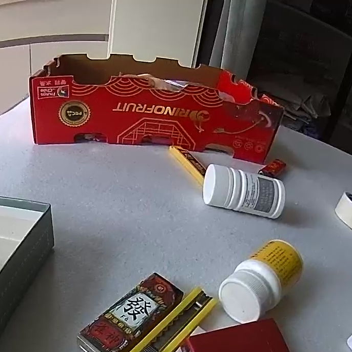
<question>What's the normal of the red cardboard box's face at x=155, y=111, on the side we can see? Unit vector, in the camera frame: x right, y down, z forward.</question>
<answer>(0.15, 0.52, -0.84)</answer>
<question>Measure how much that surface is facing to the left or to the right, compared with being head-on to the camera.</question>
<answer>7° right</answer>
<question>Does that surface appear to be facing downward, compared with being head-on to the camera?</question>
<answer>yes</answer>
